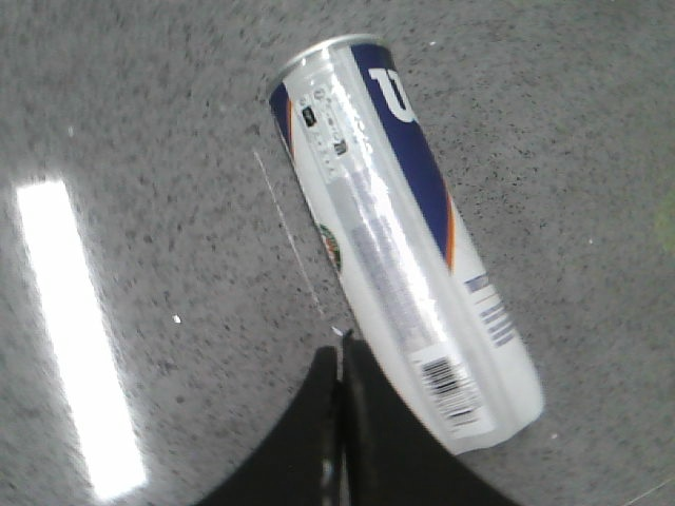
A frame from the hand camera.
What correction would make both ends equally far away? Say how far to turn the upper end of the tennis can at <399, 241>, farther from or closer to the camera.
turn it 3° closer to the camera
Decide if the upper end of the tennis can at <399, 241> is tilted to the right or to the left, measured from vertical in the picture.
left
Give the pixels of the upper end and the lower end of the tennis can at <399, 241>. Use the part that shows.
<307, 49> and <497, 442>
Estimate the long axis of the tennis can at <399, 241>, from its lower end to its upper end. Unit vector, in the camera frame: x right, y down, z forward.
[-0.42, -0.90, 0.07]
